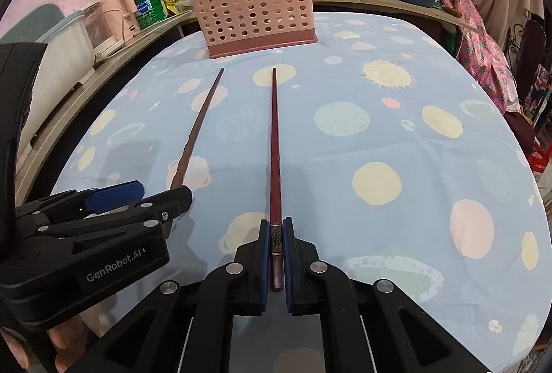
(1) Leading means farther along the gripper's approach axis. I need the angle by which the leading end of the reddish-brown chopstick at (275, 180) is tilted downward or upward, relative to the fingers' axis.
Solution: 37 degrees up
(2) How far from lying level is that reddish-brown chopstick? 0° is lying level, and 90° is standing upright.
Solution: 3 degrees
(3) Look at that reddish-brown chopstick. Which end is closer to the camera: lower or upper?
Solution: lower
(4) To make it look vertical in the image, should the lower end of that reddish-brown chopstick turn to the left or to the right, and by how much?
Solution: turn it 1 degree left
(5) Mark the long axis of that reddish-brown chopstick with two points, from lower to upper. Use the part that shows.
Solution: (277, 291) and (273, 68)
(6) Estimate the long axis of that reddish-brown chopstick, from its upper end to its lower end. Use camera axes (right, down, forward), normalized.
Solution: x=0.01, y=0.82, z=-0.57
